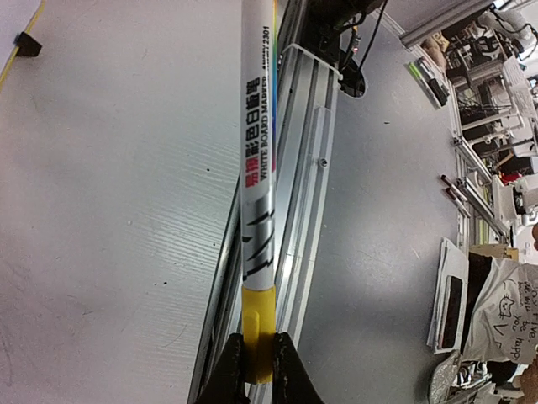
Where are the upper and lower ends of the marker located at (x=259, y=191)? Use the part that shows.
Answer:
(x=260, y=0) and (x=258, y=383)
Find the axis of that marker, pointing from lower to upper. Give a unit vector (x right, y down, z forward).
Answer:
(0.01, -0.99, -0.13)
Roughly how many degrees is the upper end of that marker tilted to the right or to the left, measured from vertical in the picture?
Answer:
0°
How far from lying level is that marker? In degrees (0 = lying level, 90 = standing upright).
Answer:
16°
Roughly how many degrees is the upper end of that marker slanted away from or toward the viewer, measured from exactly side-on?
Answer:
9° toward
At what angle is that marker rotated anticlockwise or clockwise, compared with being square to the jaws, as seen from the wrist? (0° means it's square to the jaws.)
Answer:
1° clockwise
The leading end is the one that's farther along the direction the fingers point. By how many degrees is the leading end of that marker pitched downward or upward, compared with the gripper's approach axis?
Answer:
71° up
